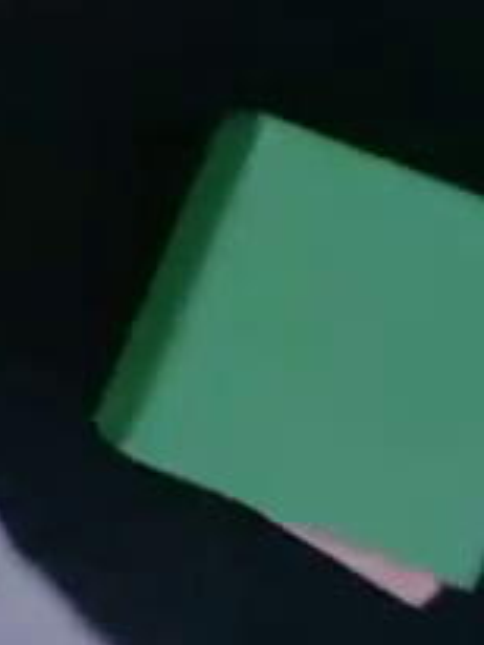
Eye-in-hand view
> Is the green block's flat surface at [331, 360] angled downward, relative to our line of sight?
yes
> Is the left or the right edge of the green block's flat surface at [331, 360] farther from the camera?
right
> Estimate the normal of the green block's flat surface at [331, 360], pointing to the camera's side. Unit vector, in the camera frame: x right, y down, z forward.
(0.41, 0.31, -0.85)
